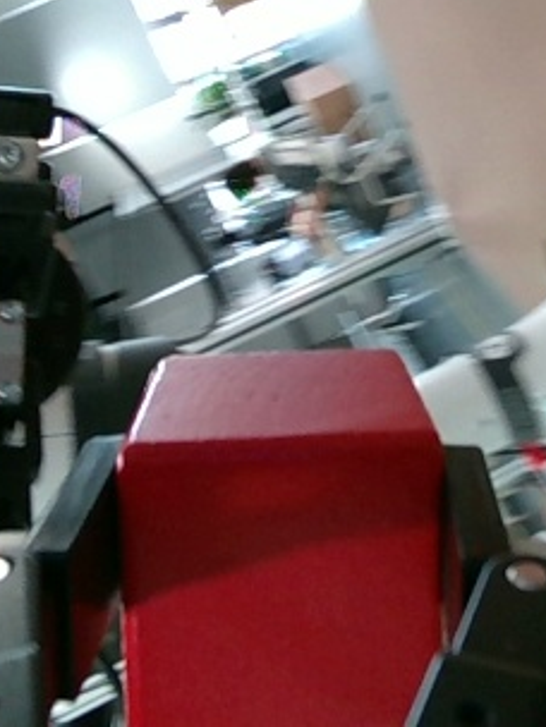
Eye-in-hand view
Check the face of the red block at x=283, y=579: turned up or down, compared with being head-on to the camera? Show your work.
Normal (right, down, forward): (-0.05, 0.25, -0.97)
Result: Down.
